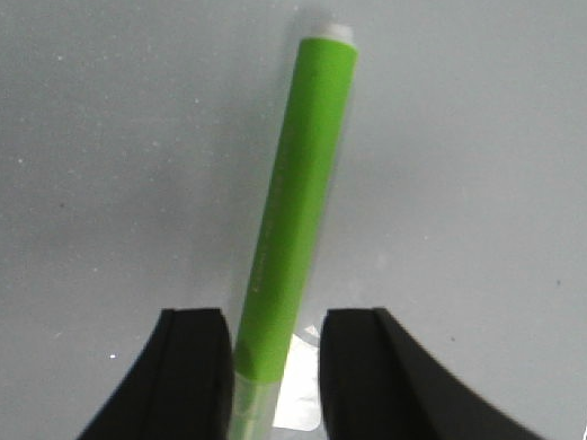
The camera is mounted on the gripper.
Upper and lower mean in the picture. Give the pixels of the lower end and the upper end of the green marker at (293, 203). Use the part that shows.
(254, 382) and (333, 23)

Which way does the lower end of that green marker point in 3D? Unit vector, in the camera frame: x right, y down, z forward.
[-0.21, 0.97, 0.11]

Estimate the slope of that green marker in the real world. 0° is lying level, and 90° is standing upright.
2 degrees.

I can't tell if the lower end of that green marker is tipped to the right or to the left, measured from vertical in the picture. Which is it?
To the left.

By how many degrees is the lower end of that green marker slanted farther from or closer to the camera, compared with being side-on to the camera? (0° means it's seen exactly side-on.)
5 degrees farther from the camera.

